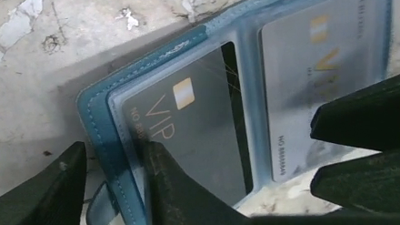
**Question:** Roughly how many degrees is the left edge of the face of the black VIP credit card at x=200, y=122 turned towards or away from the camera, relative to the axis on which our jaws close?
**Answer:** towards by 25°

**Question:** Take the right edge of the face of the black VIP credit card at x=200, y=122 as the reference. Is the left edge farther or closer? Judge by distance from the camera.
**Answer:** closer

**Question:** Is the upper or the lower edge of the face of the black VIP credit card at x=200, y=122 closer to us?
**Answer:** upper

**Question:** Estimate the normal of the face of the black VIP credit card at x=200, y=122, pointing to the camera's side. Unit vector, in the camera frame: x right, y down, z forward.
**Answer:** (0.56, 0.37, -0.74)

